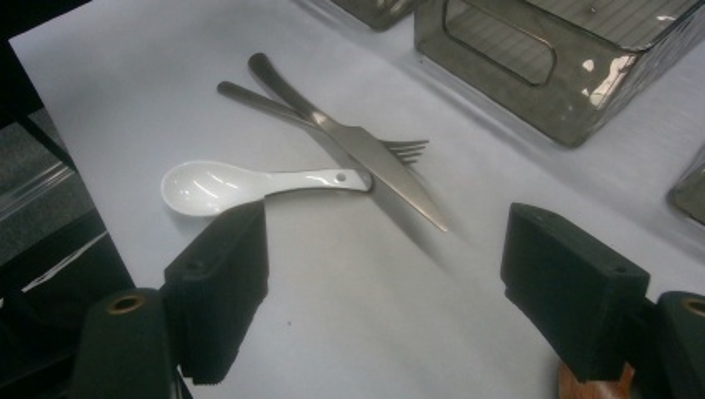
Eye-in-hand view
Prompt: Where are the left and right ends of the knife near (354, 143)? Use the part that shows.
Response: (248, 61) and (453, 222)

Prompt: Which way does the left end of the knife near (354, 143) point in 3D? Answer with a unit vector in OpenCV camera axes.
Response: [-0.61, -0.57, 0.55]

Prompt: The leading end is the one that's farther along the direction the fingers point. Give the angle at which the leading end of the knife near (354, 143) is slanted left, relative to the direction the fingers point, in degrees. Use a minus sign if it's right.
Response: 41

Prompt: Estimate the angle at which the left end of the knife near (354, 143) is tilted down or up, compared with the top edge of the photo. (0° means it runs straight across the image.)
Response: 38° up.

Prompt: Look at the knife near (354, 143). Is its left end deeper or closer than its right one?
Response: Deeper.

